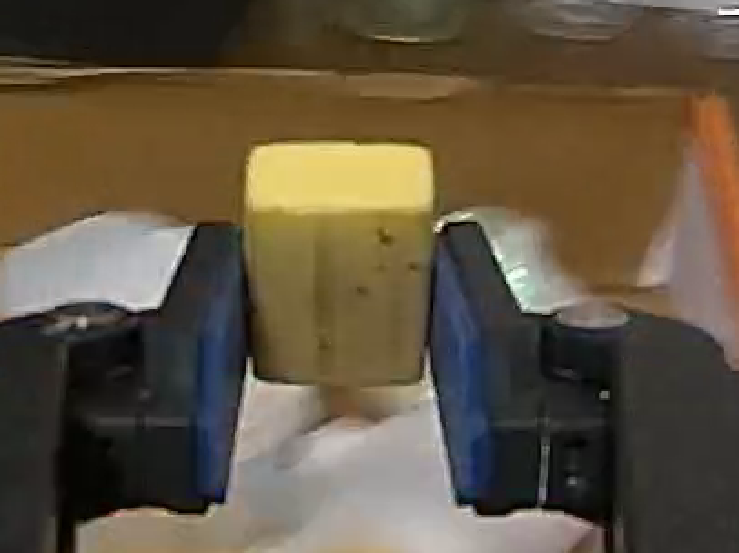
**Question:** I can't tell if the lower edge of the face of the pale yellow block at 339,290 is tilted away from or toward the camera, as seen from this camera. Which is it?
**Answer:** away

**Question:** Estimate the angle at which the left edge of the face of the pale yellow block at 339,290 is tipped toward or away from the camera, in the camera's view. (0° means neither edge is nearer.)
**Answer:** 2° toward

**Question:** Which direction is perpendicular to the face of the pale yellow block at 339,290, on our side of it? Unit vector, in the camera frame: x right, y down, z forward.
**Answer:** [0.05, 0.47, -0.88]

